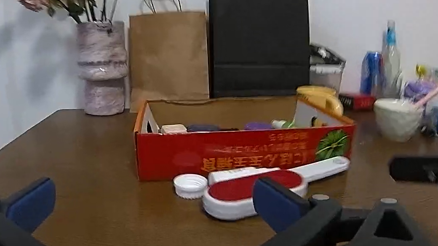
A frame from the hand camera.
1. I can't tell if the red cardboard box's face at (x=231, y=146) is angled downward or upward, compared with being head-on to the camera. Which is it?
down
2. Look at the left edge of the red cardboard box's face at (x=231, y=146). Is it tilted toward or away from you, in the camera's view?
toward
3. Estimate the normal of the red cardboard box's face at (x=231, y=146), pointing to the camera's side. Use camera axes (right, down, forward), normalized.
x=0.18, y=0.29, z=-0.94
